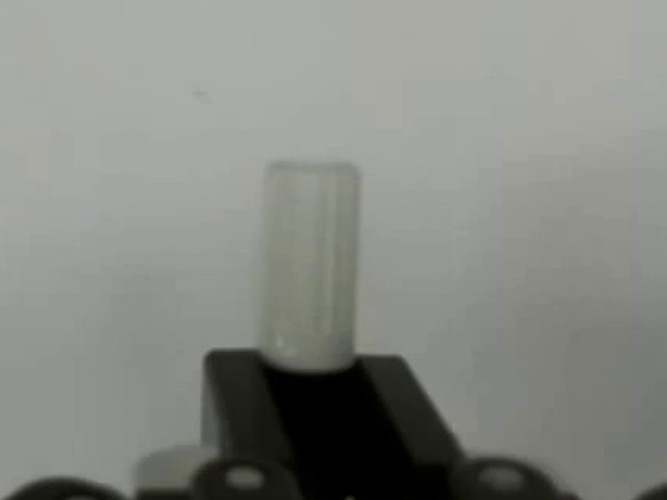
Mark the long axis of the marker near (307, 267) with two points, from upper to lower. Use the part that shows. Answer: (310, 161) and (305, 373)
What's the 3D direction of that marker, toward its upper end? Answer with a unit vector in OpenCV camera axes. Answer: x=0.02, y=-1.00, z=0.01
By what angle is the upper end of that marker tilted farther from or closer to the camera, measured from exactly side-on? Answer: 0°
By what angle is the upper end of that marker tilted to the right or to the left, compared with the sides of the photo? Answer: right by 1°
